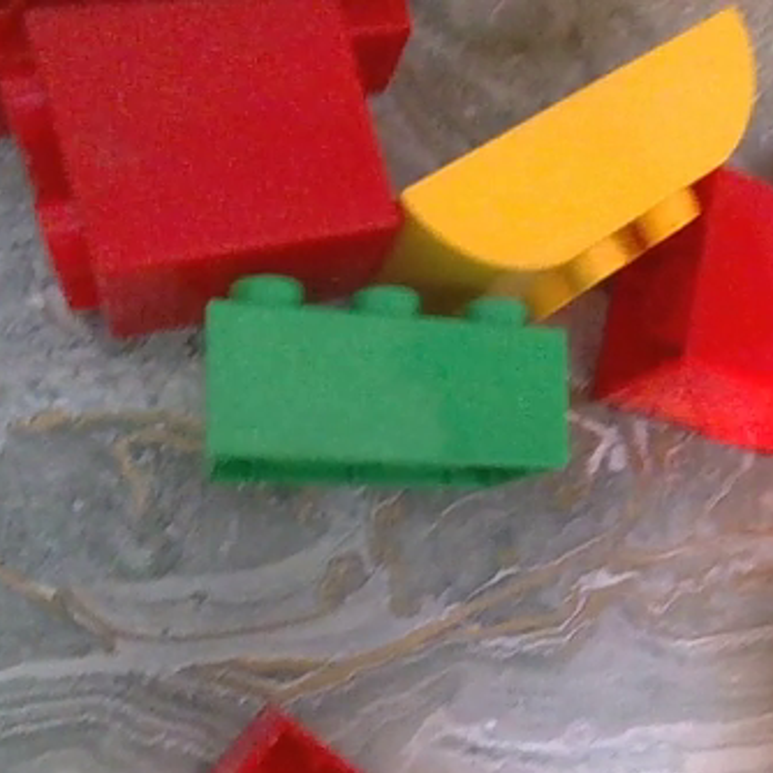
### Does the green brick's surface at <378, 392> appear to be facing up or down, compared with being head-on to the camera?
up

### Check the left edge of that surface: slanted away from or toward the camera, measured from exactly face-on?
toward the camera

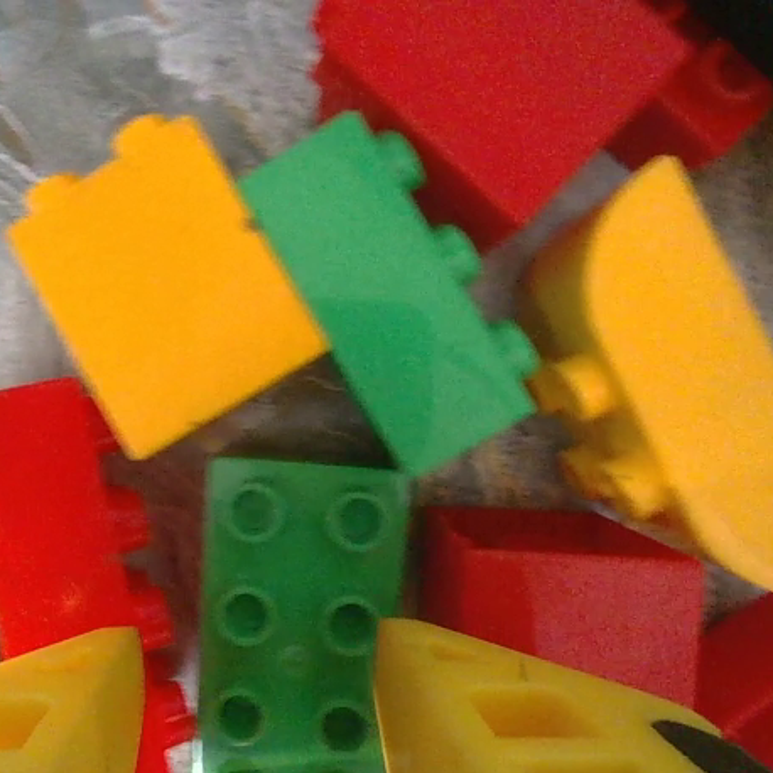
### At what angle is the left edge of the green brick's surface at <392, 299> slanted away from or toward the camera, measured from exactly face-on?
toward the camera by 6°

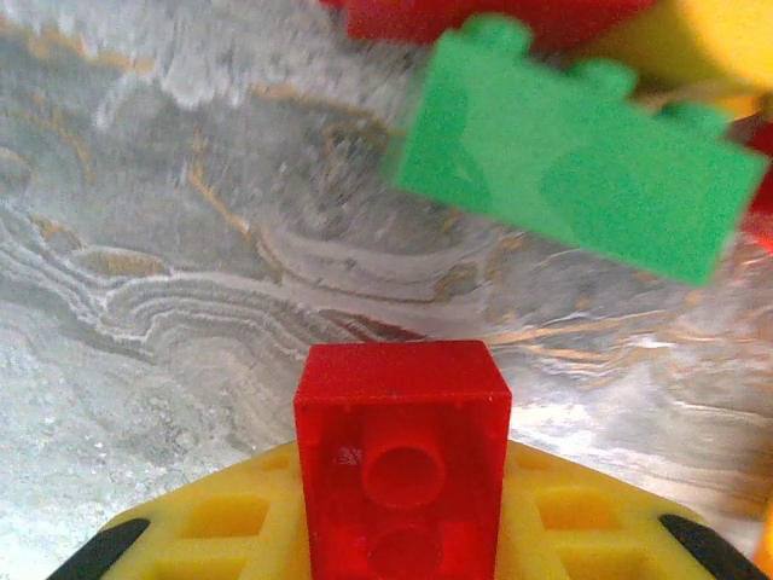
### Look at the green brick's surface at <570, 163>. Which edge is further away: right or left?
the right edge

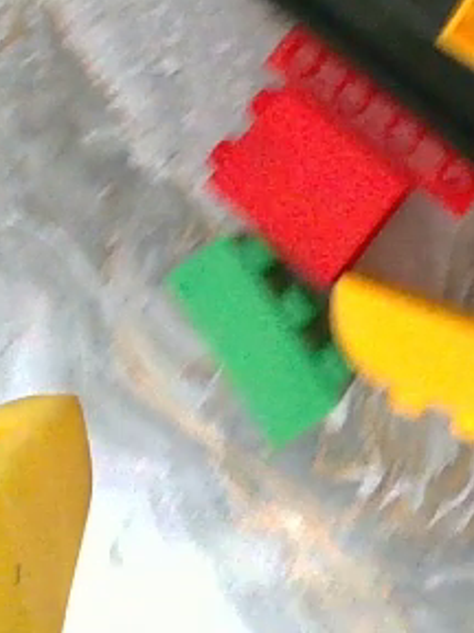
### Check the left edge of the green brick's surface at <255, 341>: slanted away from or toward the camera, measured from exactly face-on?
away from the camera

